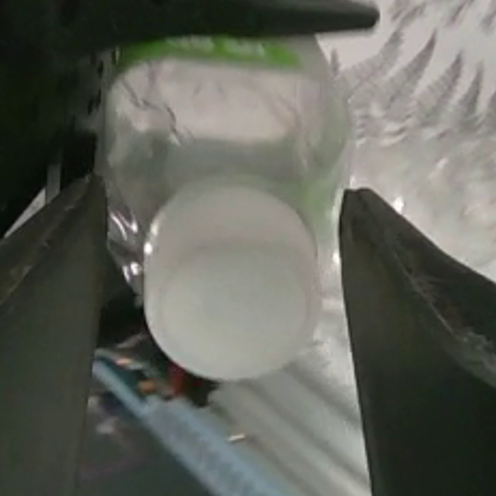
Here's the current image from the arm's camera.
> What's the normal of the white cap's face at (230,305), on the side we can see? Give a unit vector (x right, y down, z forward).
x=0.04, y=0.45, z=-0.89
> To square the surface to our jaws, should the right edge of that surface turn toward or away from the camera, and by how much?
turn it toward the camera by 1°
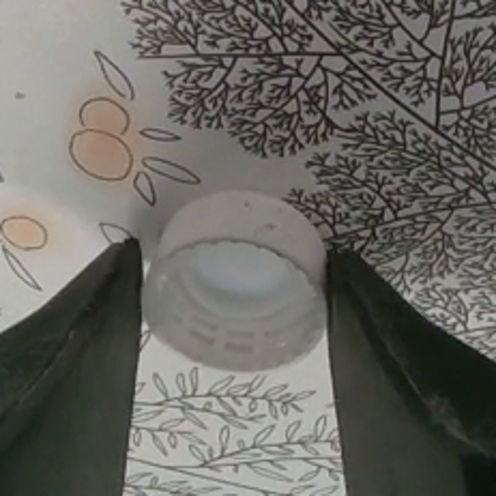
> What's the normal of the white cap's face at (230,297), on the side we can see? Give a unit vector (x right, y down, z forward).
x=-0.03, y=0.50, z=-0.86
